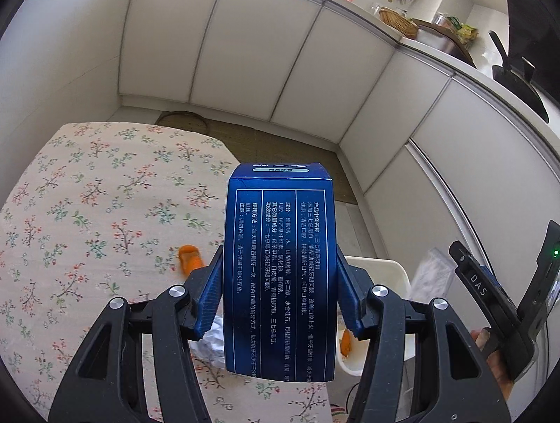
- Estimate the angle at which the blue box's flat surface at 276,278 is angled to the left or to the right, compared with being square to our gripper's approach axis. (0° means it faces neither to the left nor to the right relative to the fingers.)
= 4° to the left
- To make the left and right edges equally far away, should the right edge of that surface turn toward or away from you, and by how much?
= turn it 4° away from me
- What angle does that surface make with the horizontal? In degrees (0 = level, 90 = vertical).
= 35°
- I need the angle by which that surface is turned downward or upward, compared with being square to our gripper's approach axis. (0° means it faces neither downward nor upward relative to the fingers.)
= 32° upward
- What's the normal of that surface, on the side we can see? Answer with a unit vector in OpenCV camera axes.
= [-0.05, -0.22, -0.97]
